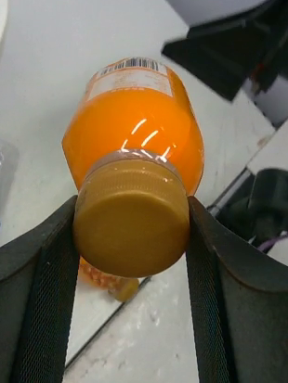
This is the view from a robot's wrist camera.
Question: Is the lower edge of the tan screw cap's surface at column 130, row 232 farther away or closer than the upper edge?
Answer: farther away

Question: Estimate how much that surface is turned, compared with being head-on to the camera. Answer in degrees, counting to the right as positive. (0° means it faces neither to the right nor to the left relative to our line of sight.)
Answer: -4

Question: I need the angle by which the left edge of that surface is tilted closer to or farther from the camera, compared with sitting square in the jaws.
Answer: 1 degree farther from the camera

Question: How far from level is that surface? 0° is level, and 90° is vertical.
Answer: 55 degrees

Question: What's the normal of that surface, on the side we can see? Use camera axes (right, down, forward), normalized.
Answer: (-0.02, 0.51, -0.86)

